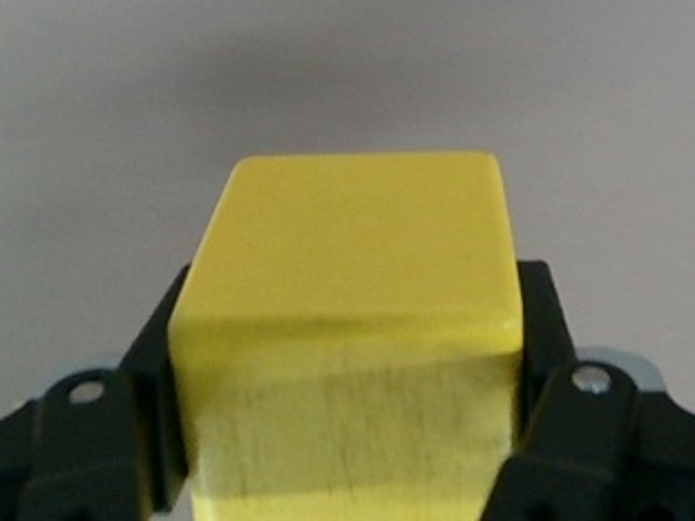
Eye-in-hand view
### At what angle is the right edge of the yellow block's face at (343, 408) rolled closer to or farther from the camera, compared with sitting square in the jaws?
Closer to the camera by 2 deg.

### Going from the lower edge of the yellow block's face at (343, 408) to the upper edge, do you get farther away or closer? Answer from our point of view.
Closer.

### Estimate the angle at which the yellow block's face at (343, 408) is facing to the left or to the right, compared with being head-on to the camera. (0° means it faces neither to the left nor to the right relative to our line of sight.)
To the left by 8 deg.

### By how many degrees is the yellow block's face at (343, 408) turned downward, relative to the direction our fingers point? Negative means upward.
7

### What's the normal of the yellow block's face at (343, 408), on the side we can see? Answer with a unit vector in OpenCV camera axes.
x=-0.11, y=0.52, z=-0.85

